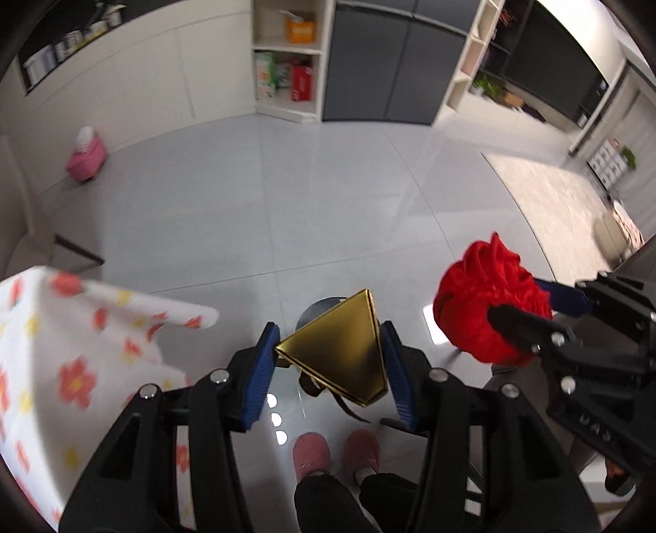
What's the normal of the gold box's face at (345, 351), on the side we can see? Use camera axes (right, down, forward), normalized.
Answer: [0.09, -0.14, -0.99]
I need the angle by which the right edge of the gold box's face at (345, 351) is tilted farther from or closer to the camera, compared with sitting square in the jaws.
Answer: Farther by 5°
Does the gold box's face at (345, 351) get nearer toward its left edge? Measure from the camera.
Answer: Yes
